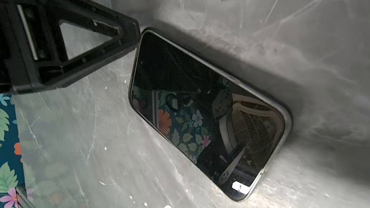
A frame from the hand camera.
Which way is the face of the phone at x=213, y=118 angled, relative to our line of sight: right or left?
Left
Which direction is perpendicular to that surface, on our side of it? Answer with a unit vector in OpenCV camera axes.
x=-0.61, y=0.02, z=-0.80
